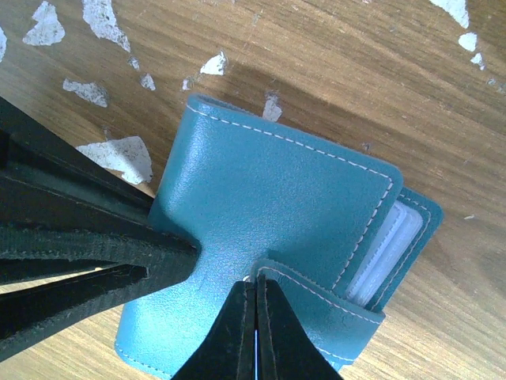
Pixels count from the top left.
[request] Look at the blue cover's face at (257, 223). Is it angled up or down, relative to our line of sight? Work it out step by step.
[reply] Normal (right, down, forward): [-0.17, 0.31, -0.94]
Result: down
